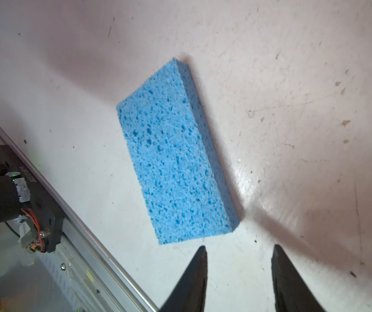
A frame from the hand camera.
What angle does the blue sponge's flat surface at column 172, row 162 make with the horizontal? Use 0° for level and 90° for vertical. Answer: 0 degrees
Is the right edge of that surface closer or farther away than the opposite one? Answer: Closer
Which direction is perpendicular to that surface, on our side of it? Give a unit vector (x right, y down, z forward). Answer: x=-0.65, y=0.12, z=-0.75
